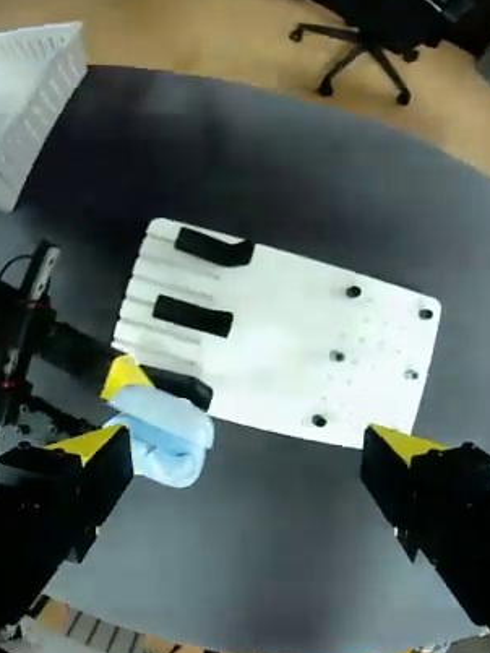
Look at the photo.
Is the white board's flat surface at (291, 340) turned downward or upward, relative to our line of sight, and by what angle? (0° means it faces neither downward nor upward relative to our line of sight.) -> 0°.
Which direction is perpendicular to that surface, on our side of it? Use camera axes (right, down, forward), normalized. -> x=0.02, y=-0.04, z=-1.00
